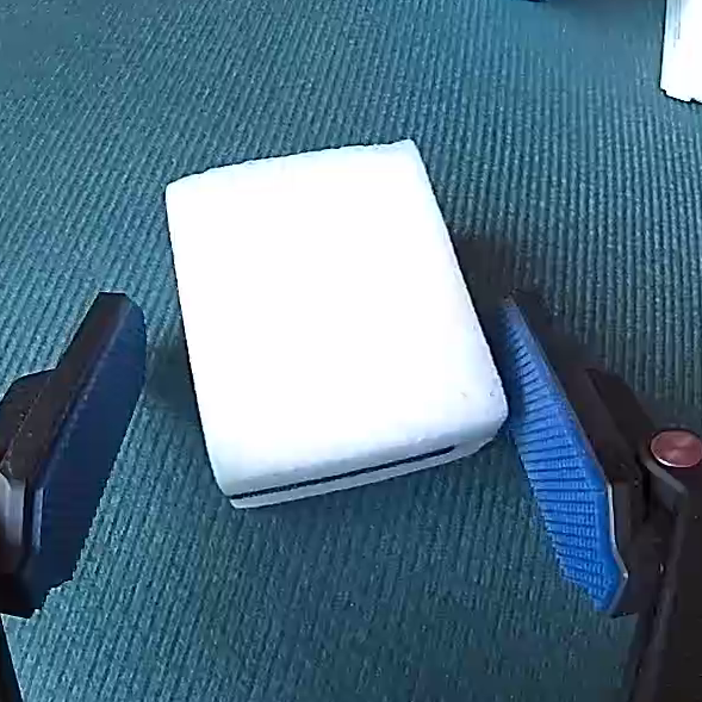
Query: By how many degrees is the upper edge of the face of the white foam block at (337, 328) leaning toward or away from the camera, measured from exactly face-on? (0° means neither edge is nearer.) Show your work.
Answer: Normal (right, down, forward): x=0.04, y=-0.32, z=-0.95
Result: 21° away
